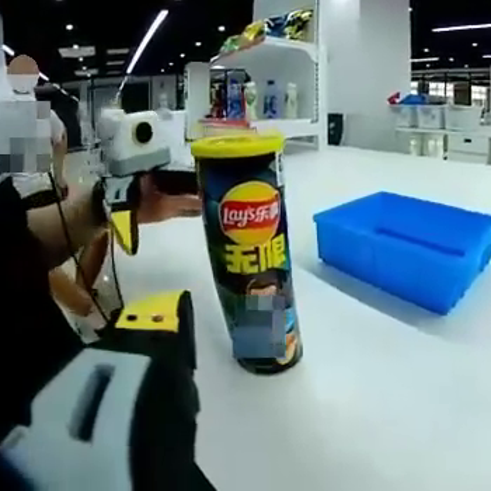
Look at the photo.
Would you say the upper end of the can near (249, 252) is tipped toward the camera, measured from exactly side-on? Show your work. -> Ends: upper (238, 128); lower (274, 373)
Axis, lower to upper (right, down, forward): [-0.11, -0.88, -0.46]
Result: yes
